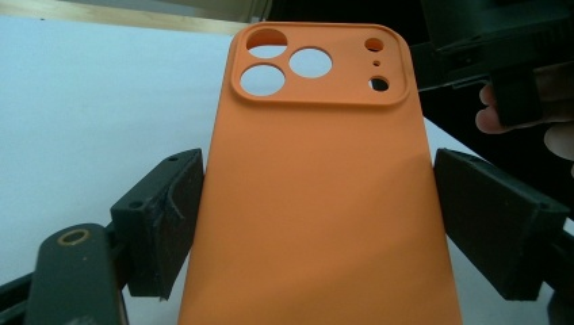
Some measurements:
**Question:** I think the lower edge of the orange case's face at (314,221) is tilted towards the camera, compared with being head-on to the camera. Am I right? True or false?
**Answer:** True

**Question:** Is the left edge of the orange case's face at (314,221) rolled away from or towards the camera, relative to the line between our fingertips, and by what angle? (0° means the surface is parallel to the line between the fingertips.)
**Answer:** Away from the camera by 1°

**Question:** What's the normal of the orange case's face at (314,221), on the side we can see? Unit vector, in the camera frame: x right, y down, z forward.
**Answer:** (-0.02, -0.38, -0.93)

